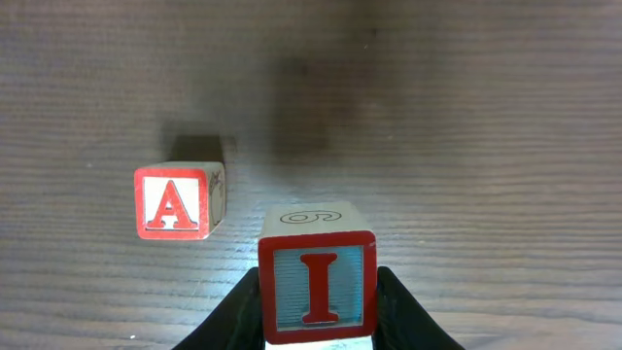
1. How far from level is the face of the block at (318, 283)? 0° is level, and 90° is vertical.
3°
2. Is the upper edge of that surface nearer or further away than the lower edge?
nearer
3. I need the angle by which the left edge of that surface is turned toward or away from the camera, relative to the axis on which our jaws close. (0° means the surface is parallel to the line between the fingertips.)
2° toward the camera
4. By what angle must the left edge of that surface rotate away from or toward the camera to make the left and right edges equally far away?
turn it 3° away from the camera
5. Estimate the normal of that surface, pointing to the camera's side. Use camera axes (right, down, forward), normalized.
x=0.03, y=0.09, z=-1.00
